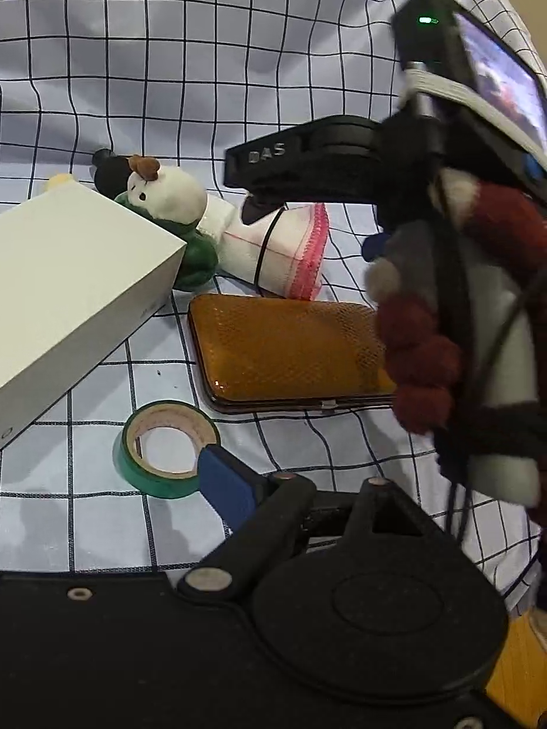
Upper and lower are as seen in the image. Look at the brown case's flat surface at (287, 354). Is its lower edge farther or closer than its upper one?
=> closer
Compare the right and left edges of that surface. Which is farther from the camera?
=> right
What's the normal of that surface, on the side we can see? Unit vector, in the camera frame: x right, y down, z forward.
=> (0.36, -0.59, -0.73)
